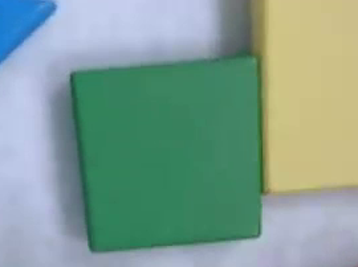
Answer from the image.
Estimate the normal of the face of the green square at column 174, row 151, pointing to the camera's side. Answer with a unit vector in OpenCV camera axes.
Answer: (0.13, 0.03, -0.99)
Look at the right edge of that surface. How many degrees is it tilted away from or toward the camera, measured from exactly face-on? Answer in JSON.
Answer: {"direction": "away", "degrees": 7}
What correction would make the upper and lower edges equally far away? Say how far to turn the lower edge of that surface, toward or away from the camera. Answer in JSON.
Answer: {"turn": "toward", "degrees": 3}
